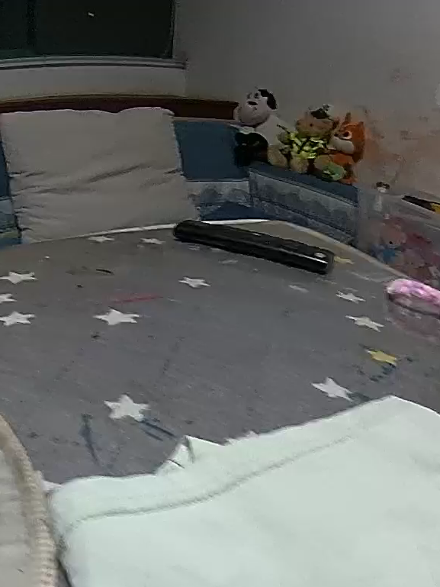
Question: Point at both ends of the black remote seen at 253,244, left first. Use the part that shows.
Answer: 174,227 and 332,264

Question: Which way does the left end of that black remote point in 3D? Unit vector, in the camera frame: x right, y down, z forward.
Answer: [-0.91, -0.23, 0.35]

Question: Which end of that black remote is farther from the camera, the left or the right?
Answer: left

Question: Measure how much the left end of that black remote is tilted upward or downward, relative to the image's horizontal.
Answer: up by 13 deg

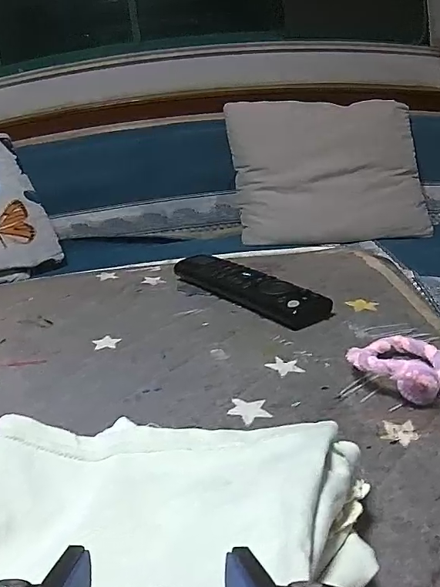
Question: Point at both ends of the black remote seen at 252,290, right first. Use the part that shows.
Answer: 328,321 and 176,261

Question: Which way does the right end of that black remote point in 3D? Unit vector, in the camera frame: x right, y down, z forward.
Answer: [0.61, 0.26, -0.75]

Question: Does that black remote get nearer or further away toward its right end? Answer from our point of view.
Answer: nearer

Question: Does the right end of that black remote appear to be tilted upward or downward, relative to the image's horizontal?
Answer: down

